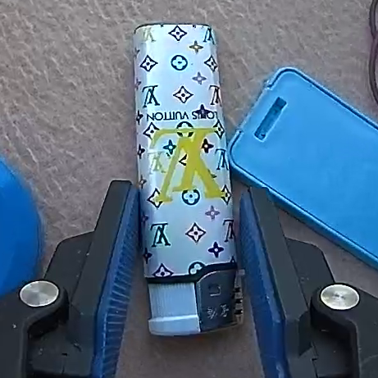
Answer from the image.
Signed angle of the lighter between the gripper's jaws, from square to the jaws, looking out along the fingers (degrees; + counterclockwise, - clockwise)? 5
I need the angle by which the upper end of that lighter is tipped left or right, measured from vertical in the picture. 4° left
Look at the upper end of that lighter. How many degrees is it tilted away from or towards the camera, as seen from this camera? 11° away from the camera
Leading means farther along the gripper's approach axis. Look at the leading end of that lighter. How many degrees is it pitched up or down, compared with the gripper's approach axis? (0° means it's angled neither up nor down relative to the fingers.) 51° up
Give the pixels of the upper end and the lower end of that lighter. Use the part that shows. 173,22 and 193,335
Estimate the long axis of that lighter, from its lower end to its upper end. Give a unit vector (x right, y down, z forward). [-0.06, -0.99, 0.16]
